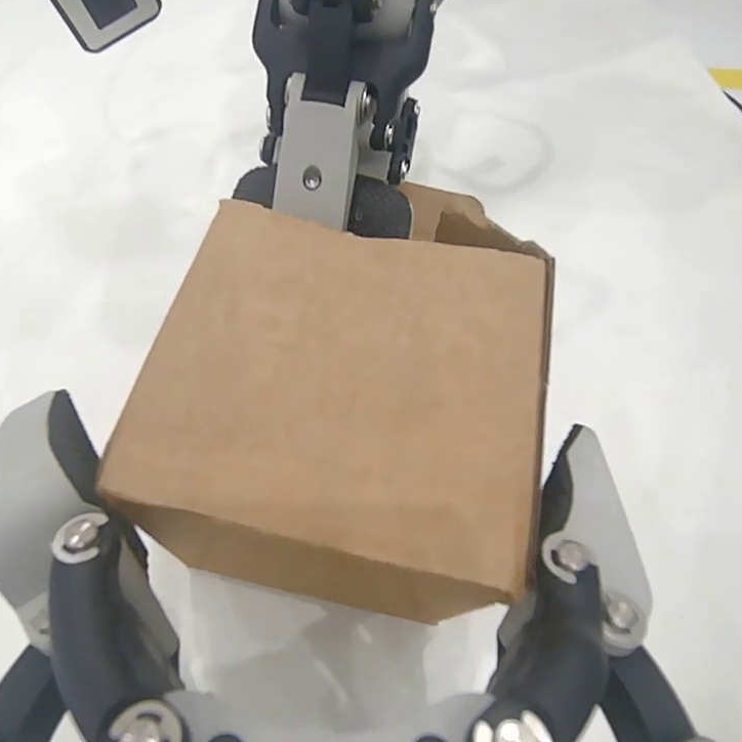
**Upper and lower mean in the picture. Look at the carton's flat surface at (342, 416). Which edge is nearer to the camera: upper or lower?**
lower

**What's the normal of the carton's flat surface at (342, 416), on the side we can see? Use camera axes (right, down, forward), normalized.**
(0.09, -0.55, -0.83)

